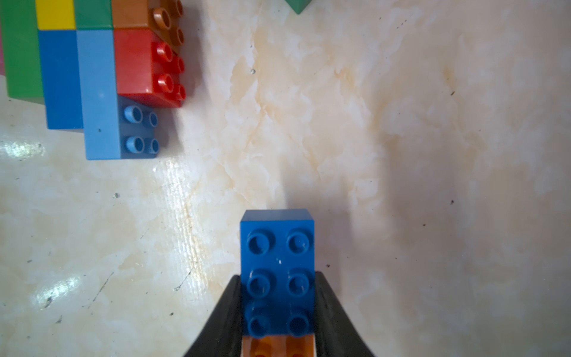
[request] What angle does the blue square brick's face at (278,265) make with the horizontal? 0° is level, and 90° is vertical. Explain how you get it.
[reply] Normal (right, down, forward): [0.06, -0.03, -1.00]
Up: [0.08, 0.09, -0.99]
Result: 7°.
